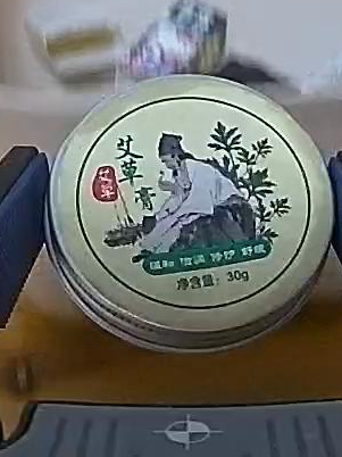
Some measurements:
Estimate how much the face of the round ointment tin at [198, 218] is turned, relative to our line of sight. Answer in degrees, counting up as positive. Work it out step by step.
Normal (right, down, forward): [0.03, -0.19, -0.98]
Result: 12
